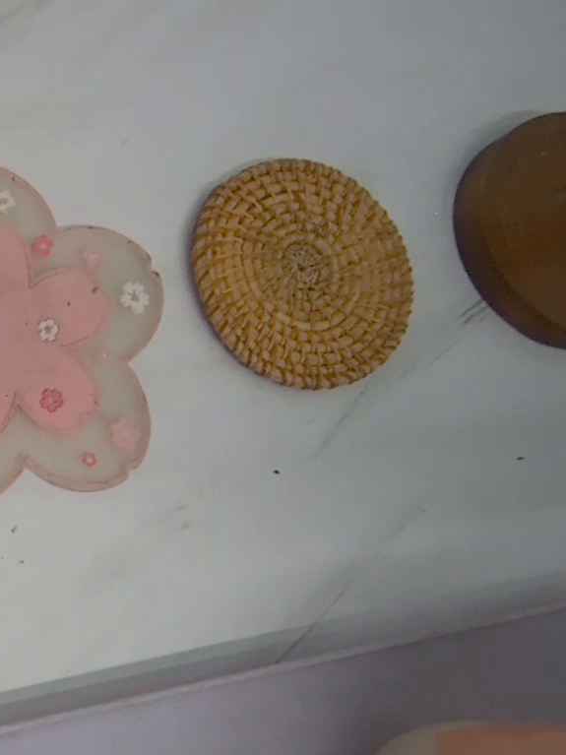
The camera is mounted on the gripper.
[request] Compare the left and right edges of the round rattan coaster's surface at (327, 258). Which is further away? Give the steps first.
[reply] Normal (right, down, forward): [0.64, -0.32, -0.70]
Result: Right.
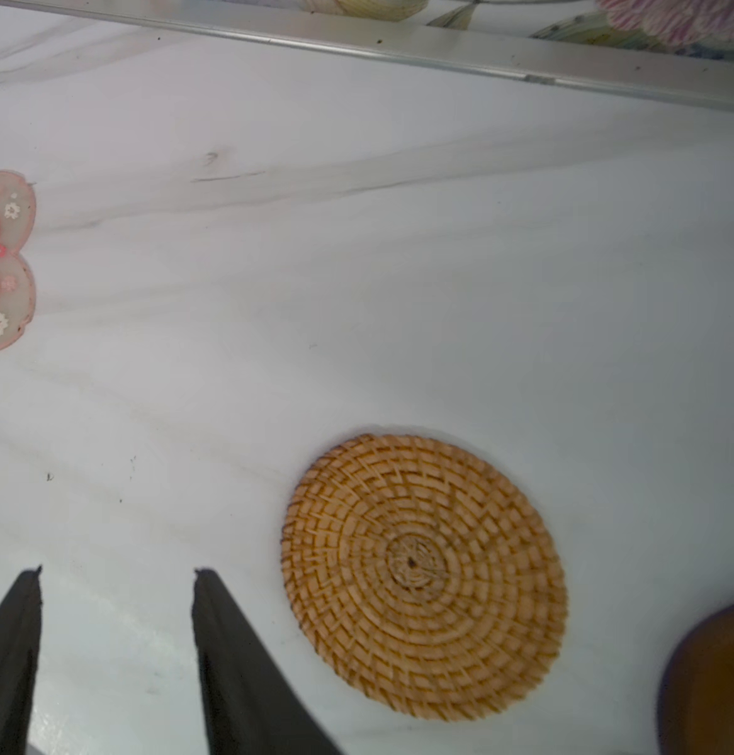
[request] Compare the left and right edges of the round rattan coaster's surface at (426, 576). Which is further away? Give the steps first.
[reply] Normal (right, down, forward): [0.25, -0.19, -0.95]
Result: Right.
